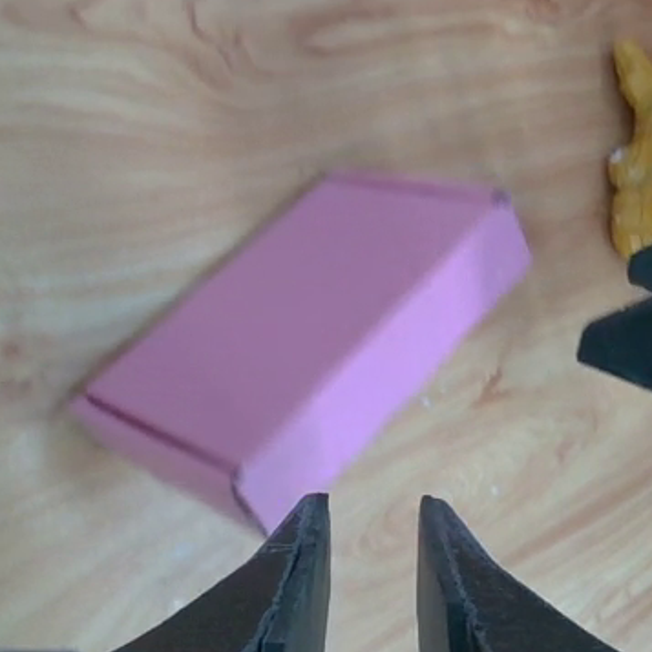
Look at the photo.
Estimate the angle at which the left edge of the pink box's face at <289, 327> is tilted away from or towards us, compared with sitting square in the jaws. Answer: Away from us by 20 degrees
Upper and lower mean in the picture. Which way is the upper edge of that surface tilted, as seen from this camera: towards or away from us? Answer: Away from us
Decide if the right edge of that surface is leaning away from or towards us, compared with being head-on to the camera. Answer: Towards us
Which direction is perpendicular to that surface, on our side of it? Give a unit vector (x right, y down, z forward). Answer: x=-0.37, y=-0.75, z=-0.54
